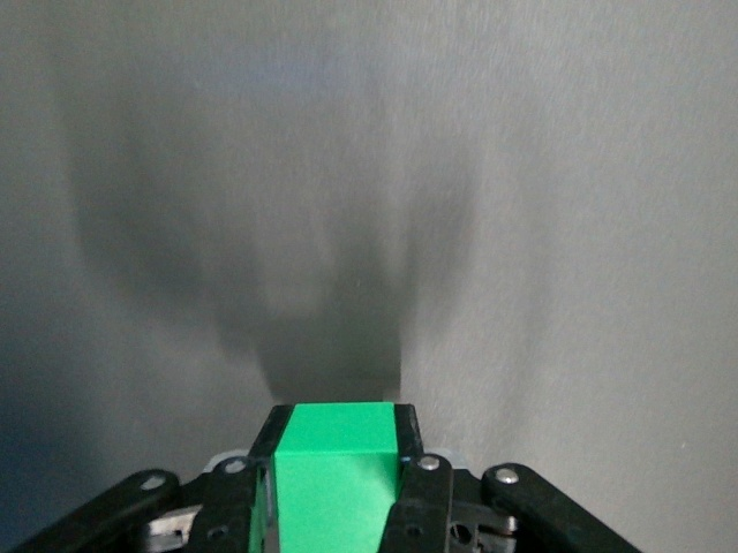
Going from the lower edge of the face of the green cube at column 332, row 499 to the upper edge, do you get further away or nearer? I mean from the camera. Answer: Nearer.
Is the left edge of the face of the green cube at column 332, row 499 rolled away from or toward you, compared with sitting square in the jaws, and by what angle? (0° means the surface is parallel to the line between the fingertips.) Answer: 1° toward.
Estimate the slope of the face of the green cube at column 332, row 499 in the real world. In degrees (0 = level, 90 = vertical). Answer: 7°.
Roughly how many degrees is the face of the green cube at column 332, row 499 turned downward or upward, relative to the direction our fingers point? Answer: 2° down.
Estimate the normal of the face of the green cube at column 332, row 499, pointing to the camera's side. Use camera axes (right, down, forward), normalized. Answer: [0.01, 0.11, -0.99]
